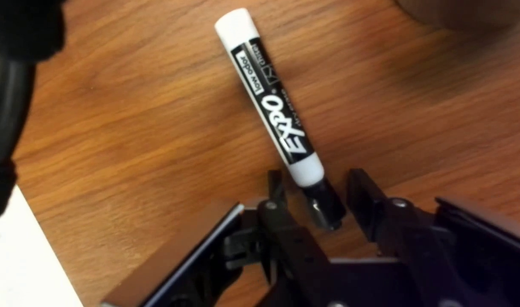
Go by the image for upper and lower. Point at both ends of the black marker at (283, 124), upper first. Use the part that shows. (225, 14) and (337, 229)
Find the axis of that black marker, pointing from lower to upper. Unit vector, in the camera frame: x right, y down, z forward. (-0.47, -0.87, -0.15)
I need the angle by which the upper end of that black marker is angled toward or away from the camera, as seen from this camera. Toward the camera by 7 deg
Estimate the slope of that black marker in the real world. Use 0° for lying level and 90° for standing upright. 3 deg
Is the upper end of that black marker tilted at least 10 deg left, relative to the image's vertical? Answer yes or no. Yes
